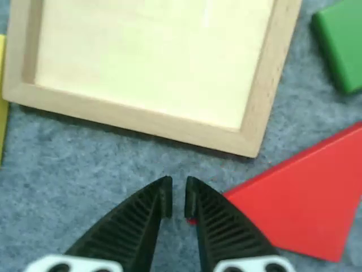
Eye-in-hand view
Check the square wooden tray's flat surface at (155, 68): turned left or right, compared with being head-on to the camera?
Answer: Left
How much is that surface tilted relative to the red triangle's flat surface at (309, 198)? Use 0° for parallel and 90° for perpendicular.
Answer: 2 degrees
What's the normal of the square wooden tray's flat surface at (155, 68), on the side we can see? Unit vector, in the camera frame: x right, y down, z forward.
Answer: [-0.15, 0.13, -0.98]
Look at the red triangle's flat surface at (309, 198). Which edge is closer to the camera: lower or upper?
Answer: Upper
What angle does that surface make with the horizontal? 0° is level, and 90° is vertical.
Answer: 3 degrees
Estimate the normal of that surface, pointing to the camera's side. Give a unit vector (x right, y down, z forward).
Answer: [-0.11, 0.15, -0.98]
